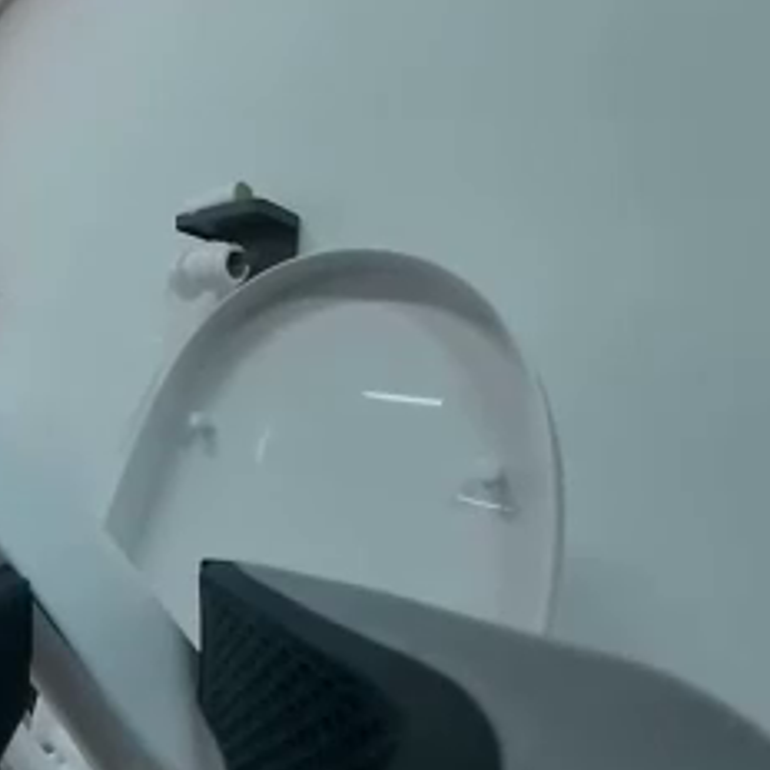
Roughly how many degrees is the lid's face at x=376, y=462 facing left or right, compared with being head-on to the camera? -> left by 20 degrees
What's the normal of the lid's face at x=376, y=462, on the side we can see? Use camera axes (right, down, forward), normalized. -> x=-0.33, y=-0.22, z=-0.92
